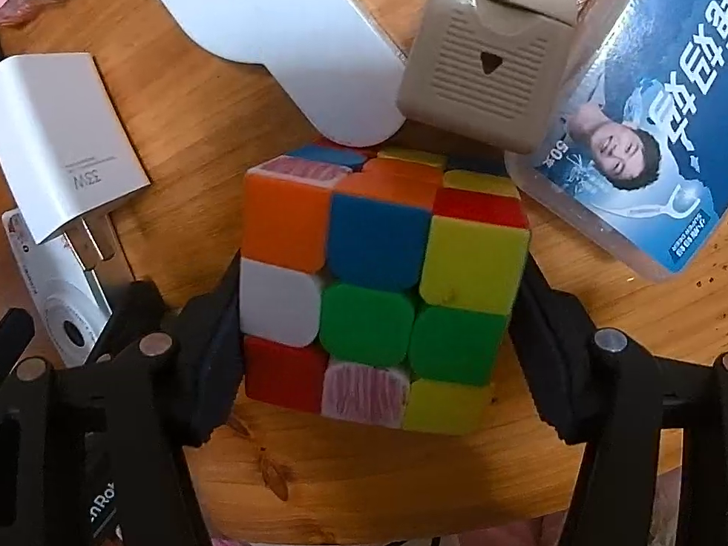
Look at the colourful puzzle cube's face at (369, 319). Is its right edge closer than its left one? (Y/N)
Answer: Y
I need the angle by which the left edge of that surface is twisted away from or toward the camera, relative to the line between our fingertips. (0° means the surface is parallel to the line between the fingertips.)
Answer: Away from the camera by 11 degrees.
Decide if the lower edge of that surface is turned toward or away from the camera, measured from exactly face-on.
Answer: Away from the camera.
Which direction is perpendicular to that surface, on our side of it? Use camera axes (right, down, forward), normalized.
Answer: [-0.22, 0.39, -0.89]
